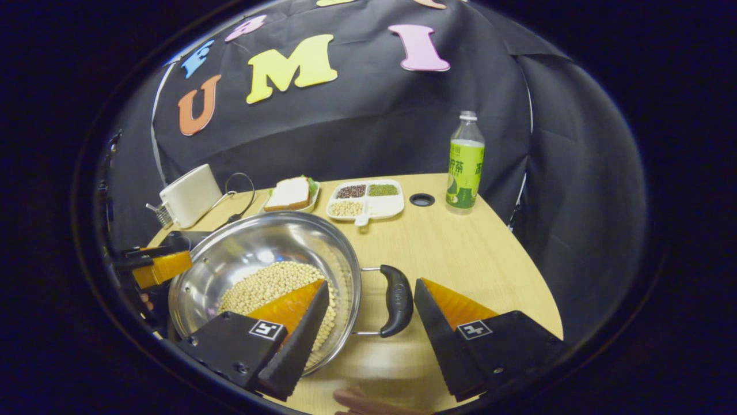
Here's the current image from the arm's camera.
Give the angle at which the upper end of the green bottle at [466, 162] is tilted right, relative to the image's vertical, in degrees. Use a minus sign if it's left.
6
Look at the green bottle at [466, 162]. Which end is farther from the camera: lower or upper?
lower
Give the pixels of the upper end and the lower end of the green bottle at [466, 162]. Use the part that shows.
[469, 110] and [457, 213]
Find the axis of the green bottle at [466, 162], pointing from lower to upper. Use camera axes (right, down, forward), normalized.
(-0.02, -0.90, -0.43)
